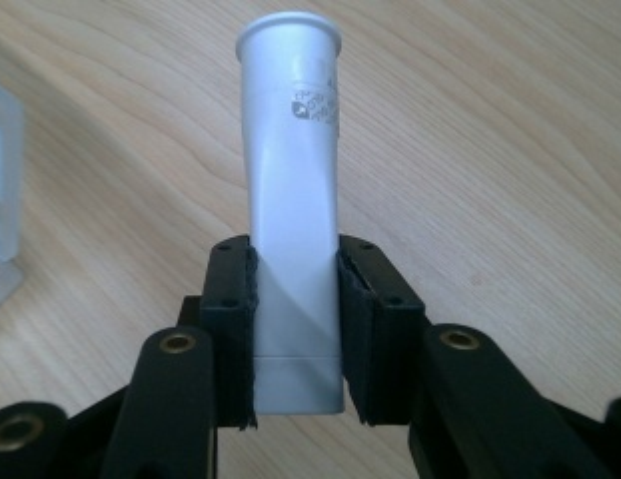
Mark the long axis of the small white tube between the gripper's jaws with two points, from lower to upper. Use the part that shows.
x=302, y=414 and x=287, y=12
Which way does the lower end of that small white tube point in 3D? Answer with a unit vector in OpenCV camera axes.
(0.04, 0.99, -0.14)
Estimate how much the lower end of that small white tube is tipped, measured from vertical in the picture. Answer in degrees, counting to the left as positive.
-2
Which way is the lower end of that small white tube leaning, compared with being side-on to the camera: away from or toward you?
Toward me
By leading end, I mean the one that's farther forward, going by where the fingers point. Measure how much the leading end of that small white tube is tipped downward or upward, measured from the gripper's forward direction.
Upward by 64 degrees
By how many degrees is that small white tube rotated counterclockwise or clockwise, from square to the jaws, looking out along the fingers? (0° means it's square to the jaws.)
Counterclockwise by 2 degrees
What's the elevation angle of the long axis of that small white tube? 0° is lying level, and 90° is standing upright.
8 degrees
